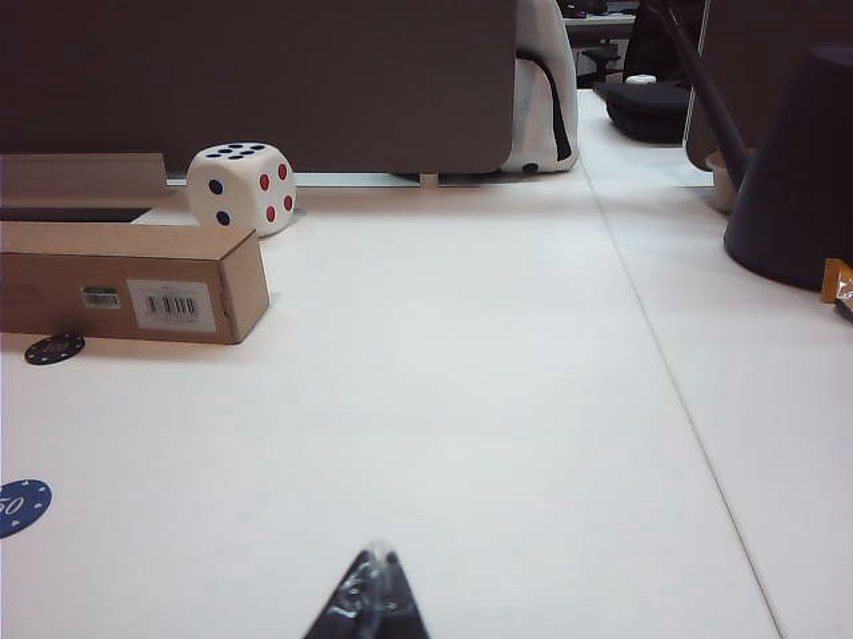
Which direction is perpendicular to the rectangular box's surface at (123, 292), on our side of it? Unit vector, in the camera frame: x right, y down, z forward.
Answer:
x=-0.16, y=0.44, z=-0.88
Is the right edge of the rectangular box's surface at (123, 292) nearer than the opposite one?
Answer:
Yes.
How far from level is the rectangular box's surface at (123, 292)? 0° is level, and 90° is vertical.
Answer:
87°.
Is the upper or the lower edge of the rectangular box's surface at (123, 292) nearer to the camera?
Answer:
The upper edge.
